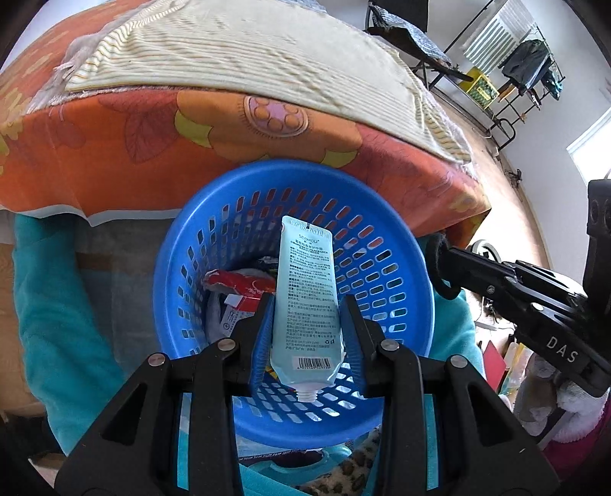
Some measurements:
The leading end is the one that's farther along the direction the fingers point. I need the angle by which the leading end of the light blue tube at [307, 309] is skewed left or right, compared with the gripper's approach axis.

0 degrees

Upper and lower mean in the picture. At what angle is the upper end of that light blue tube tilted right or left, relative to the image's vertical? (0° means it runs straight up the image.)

0 degrees

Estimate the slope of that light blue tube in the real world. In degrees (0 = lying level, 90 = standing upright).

20 degrees

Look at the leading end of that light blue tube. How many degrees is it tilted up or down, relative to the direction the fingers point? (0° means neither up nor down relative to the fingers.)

Up by 33 degrees

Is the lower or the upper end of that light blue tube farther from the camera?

The upper end

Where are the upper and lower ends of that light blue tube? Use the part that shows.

[307, 215] and [307, 402]

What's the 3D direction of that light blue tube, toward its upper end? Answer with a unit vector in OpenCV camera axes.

x=0.00, y=-0.77, z=0.64

